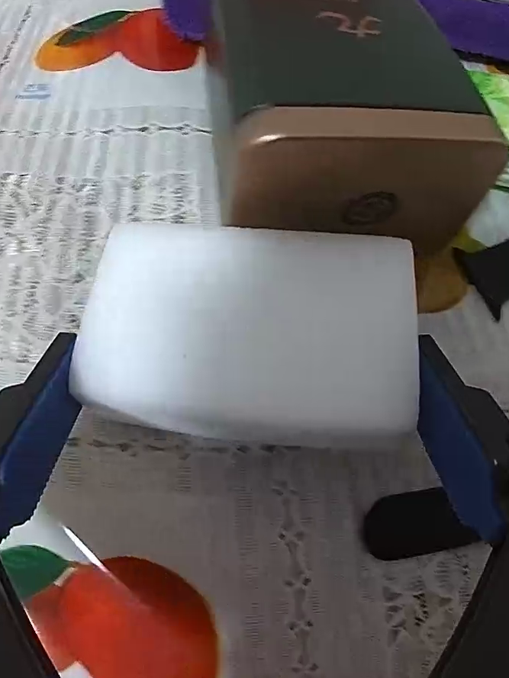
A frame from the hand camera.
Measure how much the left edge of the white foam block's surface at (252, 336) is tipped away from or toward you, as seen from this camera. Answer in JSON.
{"direction": "away", "degrees": 2}
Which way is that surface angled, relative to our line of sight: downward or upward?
Up.
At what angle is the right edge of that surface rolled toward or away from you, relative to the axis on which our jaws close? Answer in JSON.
{"direction": "toward", "degrees": 4}
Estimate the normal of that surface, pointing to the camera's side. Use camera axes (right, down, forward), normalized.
(-0.03, -0.34, -0.94)
